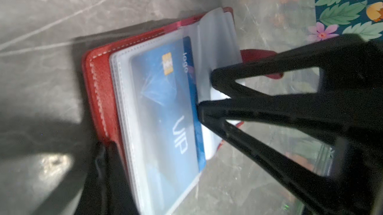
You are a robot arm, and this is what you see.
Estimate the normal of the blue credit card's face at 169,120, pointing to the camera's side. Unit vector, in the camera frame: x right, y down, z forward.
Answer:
x=0.85, y=0.18, z=-0.49
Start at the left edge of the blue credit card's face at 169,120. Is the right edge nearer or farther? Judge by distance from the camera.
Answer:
Farther
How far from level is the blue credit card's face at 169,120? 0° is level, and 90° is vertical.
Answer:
1 deg
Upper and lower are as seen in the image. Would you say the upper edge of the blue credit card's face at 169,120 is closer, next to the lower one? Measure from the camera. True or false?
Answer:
True
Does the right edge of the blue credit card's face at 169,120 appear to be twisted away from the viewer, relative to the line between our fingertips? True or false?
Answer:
True
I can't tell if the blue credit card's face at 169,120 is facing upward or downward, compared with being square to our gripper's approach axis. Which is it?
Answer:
Upward
